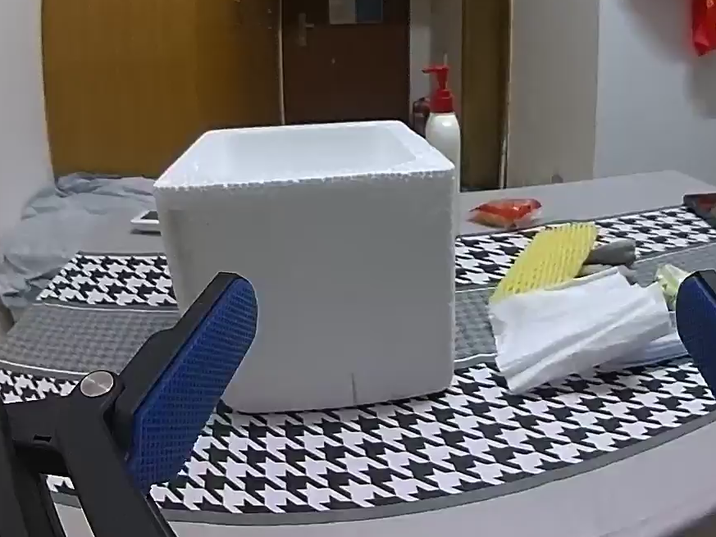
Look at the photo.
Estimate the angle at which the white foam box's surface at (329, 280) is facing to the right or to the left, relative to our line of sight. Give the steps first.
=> Normal (right, down, forward): [0.12, 0.43, -0.90]
Result: 4 deg to the right
